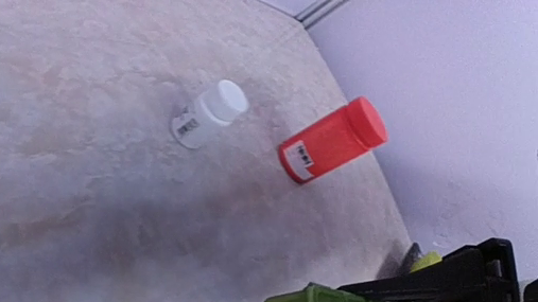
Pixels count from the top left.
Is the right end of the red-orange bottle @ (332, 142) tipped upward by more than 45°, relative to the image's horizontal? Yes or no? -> No
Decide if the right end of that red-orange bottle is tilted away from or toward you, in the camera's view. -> Toward
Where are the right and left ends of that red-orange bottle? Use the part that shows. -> (379, 116) and (285, 169)
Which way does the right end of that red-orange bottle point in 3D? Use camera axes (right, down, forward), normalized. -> (0.72, -0.47, -0.51)
